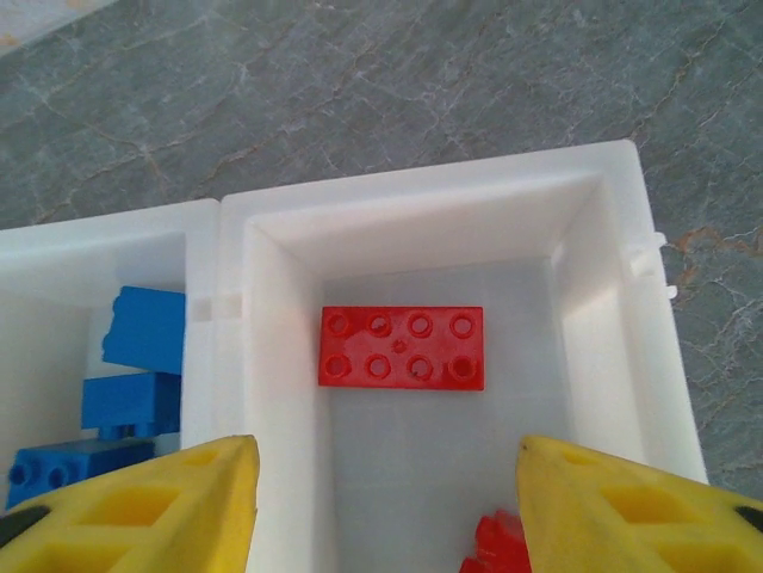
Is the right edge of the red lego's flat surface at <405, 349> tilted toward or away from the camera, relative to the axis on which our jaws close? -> Toward
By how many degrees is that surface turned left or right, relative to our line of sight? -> Left by 7°
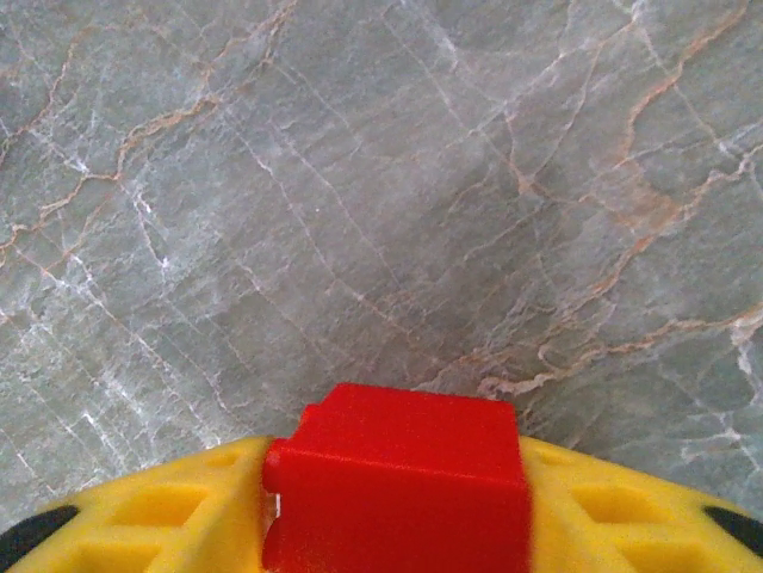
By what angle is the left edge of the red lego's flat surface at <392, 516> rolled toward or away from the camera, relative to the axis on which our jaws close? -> Away by 8°
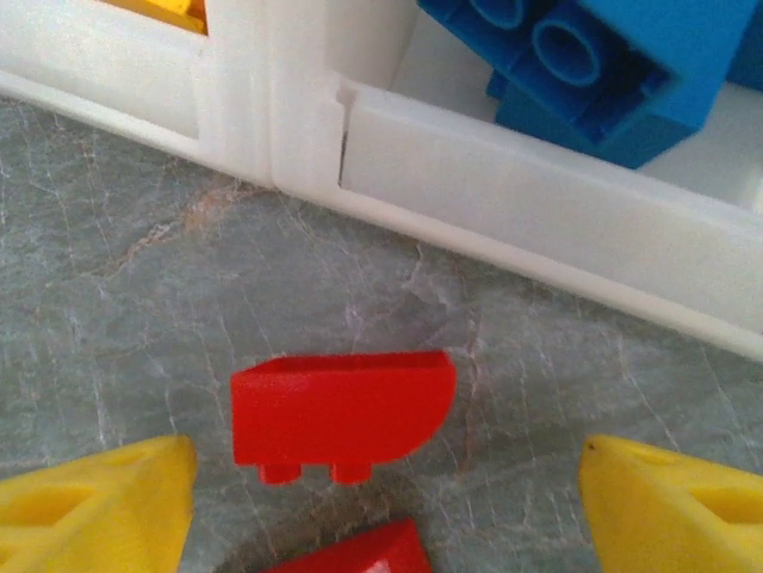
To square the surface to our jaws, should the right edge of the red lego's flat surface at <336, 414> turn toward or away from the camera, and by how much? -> Turn it away from the camera by 4°
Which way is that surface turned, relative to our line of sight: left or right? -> Left
